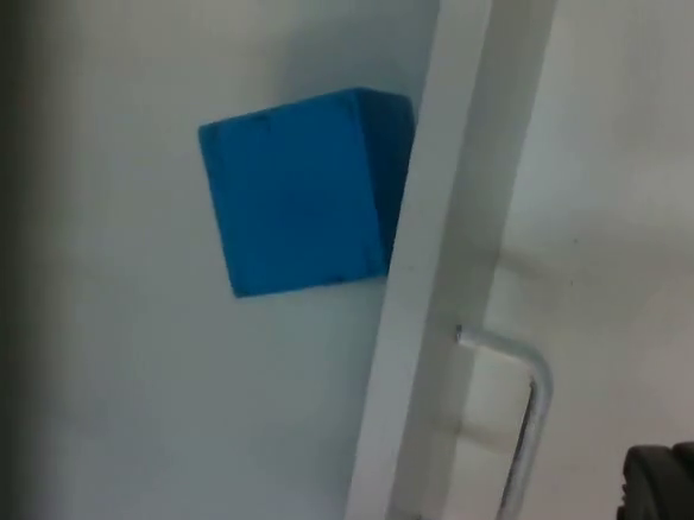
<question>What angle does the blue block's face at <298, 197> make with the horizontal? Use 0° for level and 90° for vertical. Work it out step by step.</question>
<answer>Normal (right, down, forward): [-0.47, 0.08, -0.88]
Up: [-0.51, 0.11, -0.85]
Result: 3 degrees</answer>
